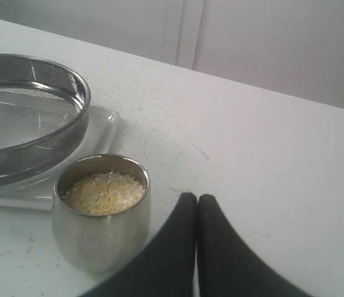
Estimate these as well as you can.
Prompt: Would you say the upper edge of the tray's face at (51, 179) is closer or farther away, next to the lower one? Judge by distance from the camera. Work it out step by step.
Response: Normal (right, down, forward): x=0.20, y=-0.78, z=-0.59
Result: farther away

